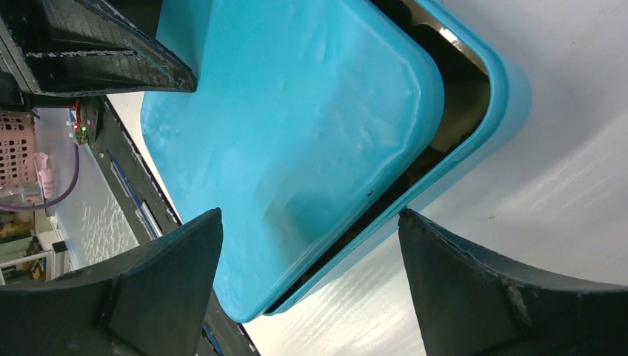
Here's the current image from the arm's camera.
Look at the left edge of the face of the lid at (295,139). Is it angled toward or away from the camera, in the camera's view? away
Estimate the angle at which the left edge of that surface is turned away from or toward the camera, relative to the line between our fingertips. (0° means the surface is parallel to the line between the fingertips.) 43 degrees away
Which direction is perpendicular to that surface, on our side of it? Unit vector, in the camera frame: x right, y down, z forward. x=-0.68, y=0.07, z=-0.73
